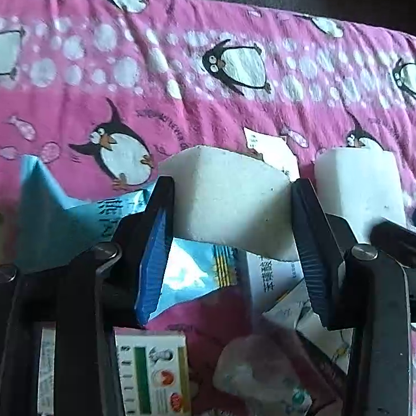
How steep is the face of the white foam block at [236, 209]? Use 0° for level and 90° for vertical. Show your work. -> Normal (right, down, forward): (0.24, 0.09, -0.97)
Up: (0.22, -0.19, -0.96)
Result: 16 degrees.
